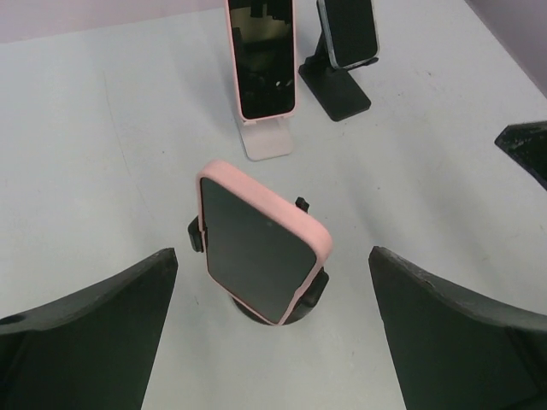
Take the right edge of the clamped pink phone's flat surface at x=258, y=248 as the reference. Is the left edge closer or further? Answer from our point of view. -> further
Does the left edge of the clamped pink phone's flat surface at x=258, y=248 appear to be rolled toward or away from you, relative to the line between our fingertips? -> away from me
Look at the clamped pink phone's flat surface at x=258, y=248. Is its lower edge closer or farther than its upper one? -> farther
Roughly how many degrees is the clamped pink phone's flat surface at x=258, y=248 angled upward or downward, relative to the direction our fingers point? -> 2 degrees downward
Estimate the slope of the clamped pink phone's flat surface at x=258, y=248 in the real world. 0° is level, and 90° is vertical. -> 81 degrees
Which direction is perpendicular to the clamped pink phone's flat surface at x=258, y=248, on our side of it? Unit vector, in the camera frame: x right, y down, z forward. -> x=-0.55, y=0.66, z=-0.51
